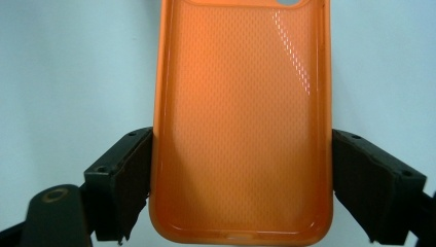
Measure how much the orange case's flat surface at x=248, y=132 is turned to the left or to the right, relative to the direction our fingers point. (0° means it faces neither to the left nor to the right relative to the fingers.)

To the left by 1 degree.

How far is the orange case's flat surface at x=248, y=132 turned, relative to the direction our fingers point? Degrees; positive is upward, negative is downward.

23

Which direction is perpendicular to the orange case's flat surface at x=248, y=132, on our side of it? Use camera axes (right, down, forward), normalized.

[0.00, -0.09, -1.00]

